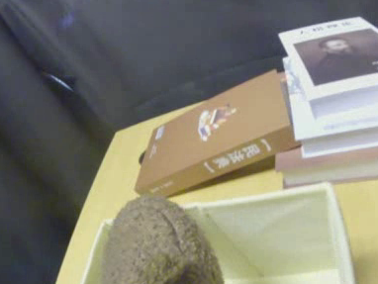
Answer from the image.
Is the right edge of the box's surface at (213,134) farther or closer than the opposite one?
Closer
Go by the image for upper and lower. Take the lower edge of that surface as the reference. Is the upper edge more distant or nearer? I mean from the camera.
More distant
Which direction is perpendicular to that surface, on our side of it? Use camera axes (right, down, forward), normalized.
[-0.62, -0.64, -0.46]
